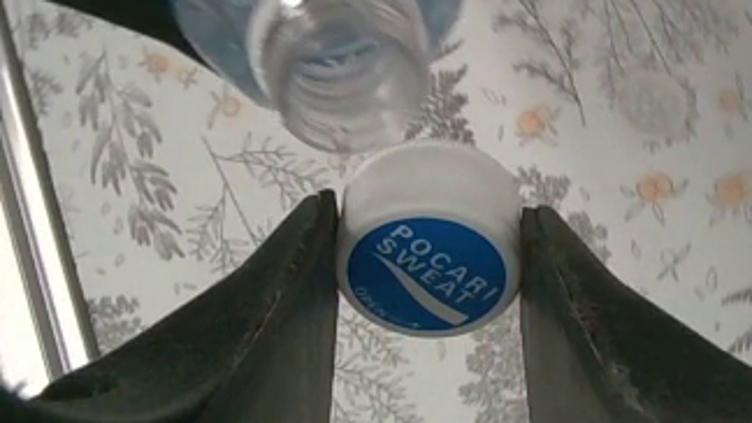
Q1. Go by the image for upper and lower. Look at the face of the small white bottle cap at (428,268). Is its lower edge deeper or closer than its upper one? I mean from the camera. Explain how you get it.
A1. Normal (right, down, forward): x=-0.10, y=0.60, z=-0.79
Result: deeper

